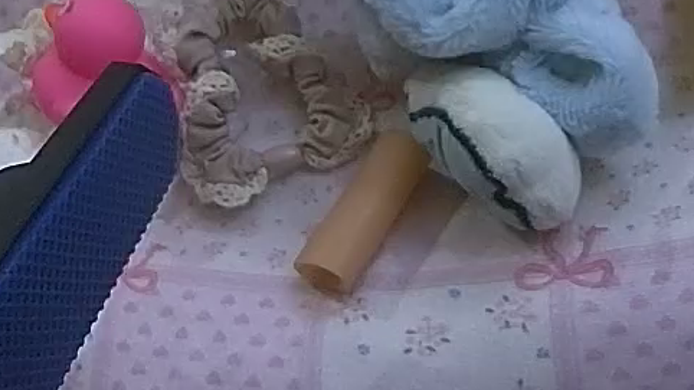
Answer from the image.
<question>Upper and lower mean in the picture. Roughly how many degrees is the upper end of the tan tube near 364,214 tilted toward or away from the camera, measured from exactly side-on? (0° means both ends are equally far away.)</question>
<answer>away by 22 deg</answer>
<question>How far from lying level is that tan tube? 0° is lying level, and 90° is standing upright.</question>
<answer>16 deg</answer>
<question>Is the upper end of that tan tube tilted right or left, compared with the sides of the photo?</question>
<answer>right</answer>
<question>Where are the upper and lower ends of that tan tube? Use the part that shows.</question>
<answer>415,138 and 313,289</answer>
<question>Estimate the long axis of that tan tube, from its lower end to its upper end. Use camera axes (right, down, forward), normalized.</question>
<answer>x=0.53, y=-0.77, z=0.37</answer>
